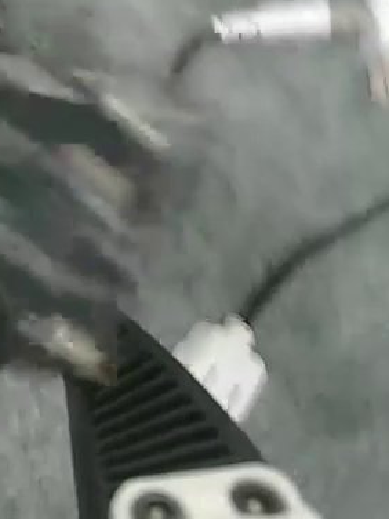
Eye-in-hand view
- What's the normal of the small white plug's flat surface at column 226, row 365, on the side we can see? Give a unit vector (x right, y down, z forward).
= [0.31, 0.16, -0.94]
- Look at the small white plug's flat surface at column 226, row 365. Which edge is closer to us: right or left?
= Left
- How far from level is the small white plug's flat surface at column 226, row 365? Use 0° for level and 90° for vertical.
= 0°
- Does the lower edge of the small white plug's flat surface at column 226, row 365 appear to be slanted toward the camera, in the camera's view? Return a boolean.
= False
